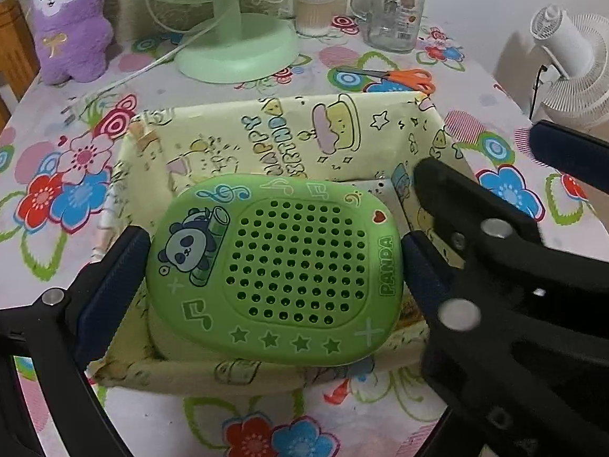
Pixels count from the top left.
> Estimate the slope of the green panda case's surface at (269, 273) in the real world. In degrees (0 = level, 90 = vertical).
4°
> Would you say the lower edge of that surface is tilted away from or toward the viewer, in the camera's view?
Toward the viewer
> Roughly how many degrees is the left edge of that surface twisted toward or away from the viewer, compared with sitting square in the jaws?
2° away from the viewer
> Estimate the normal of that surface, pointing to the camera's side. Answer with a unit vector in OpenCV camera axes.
(0.06, -0.43, -0.90)
